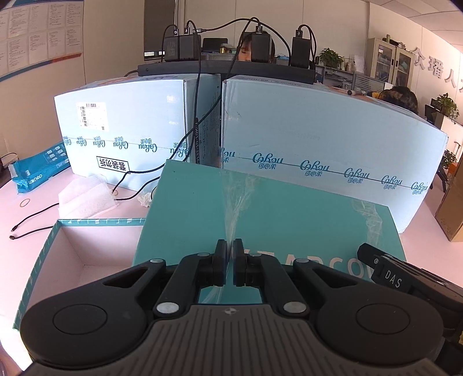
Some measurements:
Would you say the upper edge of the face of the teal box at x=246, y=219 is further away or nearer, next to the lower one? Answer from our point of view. further away
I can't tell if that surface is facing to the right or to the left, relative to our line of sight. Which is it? to the right
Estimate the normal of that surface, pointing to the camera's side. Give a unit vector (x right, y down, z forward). (0.17, -0.62, -0.76)
